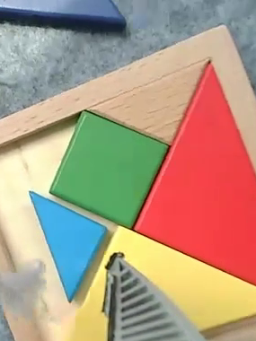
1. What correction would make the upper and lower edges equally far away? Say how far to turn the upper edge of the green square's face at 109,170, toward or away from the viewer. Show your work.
Normal (right, down, forward): [0.10, -0.04, -0.99]
Result: Turn it toward the viewer by 3 deg.
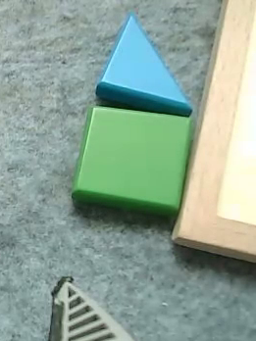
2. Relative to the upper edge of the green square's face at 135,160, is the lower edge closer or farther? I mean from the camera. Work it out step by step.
Normal (right, down, forward): [0.17, -0.38, -0.91]
Result: Closer.
